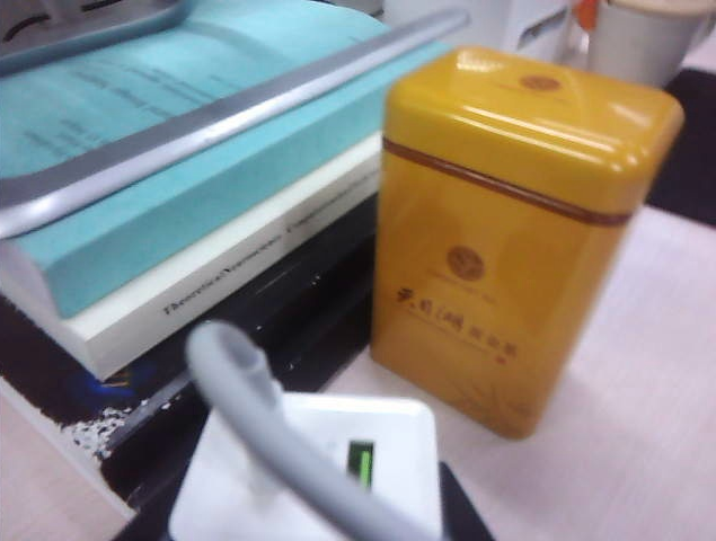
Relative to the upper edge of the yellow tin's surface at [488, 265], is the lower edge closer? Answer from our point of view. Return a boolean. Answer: False
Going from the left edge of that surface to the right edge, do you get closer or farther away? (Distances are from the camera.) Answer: Closer.
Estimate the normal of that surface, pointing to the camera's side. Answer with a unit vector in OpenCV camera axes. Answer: x=-0.58, y=0.55, z=-0.60
